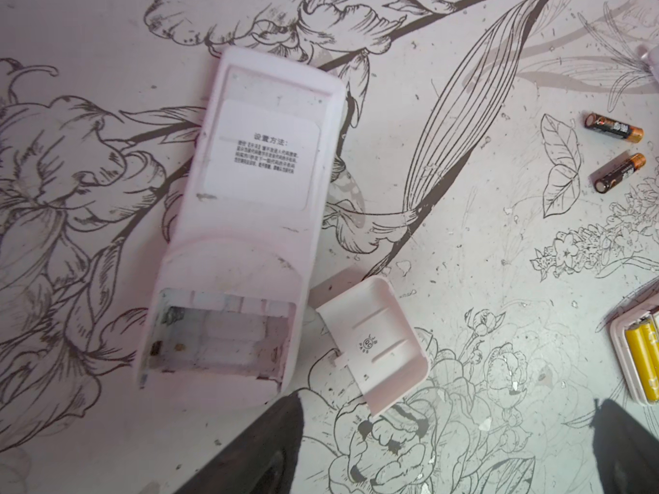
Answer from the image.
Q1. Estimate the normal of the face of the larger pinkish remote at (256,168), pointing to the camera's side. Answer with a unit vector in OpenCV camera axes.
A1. [-0.02, -0.10, -0.99]

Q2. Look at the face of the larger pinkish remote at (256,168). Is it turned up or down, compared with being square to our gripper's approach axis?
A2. up

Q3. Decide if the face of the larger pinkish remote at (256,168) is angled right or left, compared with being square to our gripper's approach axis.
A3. right

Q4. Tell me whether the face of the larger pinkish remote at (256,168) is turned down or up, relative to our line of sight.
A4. up

